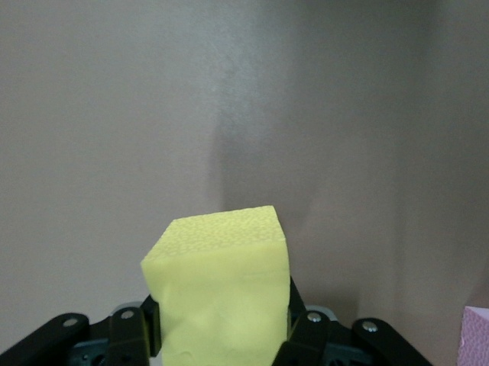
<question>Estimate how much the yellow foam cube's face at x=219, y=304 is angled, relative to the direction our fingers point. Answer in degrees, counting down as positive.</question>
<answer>2</answer>
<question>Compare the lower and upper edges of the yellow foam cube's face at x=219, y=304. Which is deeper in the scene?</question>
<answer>The lower edge.</answer>
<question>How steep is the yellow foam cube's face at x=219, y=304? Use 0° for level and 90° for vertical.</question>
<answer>7 degrees.</answer>
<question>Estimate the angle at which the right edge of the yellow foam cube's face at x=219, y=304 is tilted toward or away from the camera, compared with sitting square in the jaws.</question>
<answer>1 degree away from the camera.</answer>
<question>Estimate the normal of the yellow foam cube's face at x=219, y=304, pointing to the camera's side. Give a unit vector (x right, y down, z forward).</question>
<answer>[0.01, 0.12, -0.99]</answer>
